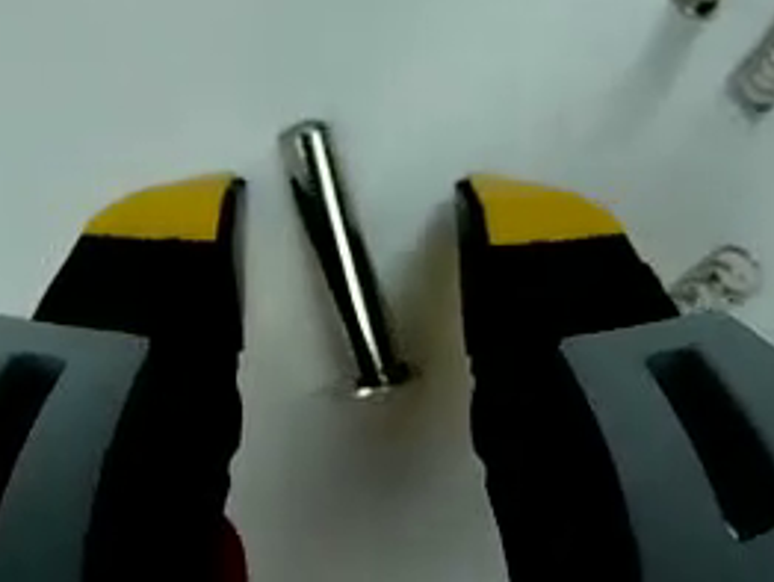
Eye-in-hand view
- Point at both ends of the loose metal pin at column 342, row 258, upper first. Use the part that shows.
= column 298, row 122 and column 390, row 390
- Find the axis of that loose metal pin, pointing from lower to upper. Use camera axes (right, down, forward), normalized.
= (-0.32, -0.95, 0.01)
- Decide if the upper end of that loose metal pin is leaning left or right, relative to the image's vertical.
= Left.
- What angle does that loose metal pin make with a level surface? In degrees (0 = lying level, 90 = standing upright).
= 1 deg.
